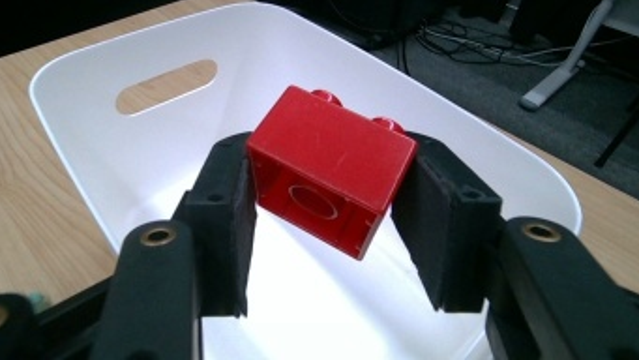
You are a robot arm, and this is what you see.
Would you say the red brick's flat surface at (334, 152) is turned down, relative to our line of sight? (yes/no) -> No.
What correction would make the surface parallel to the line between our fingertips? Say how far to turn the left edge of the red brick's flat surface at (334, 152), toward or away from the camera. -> 0 degrees.
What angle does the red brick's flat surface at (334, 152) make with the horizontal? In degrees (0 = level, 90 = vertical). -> 14 degrees.
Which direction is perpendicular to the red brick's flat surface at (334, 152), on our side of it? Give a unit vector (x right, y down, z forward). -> (0.07, -0.46, -0.88)
